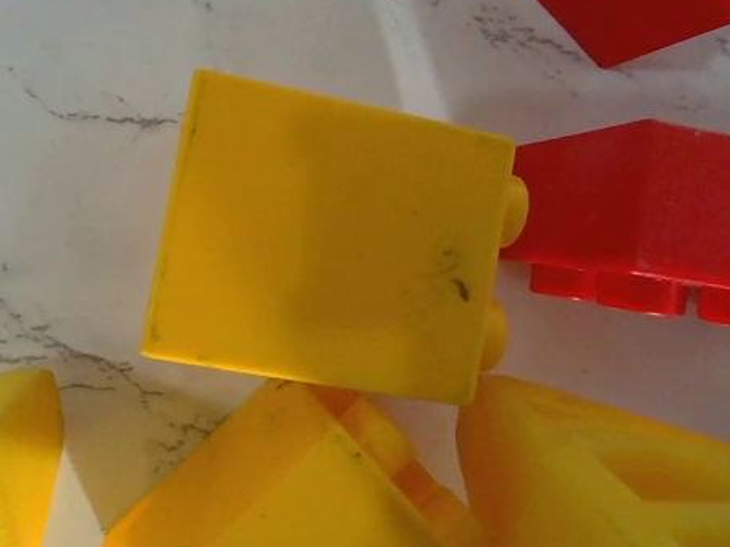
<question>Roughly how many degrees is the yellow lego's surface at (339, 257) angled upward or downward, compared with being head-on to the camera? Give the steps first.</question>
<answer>Normal (right, down, forward): [0.29, 0.07, -0.96]
Result: Down by 3°.</answer>
